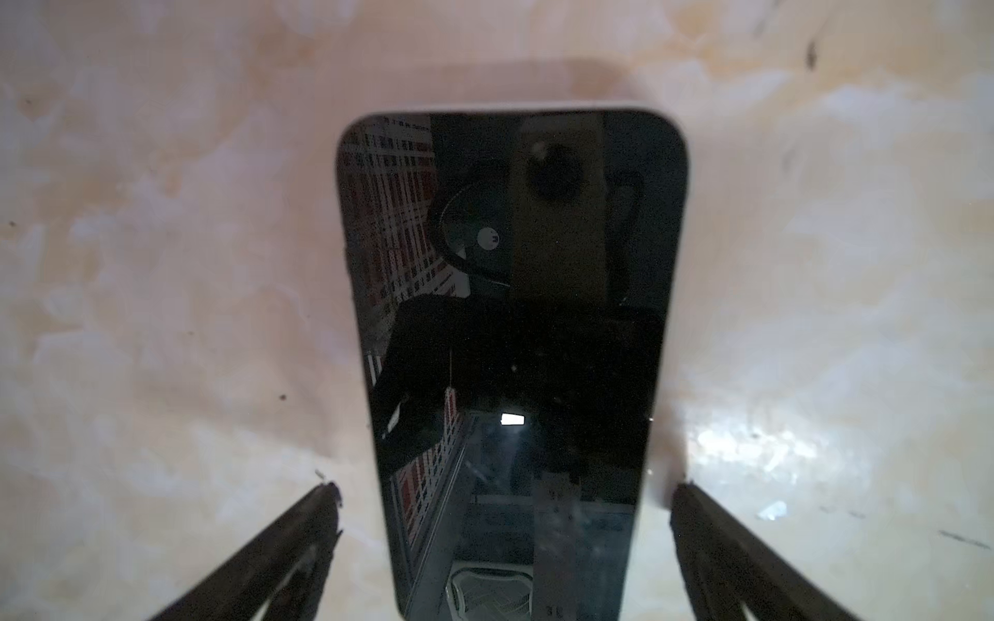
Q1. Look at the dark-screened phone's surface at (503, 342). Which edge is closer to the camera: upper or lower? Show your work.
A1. Normal (right, down, forward): (-0.12, 0.32, -0.94)
Result: the upper edge

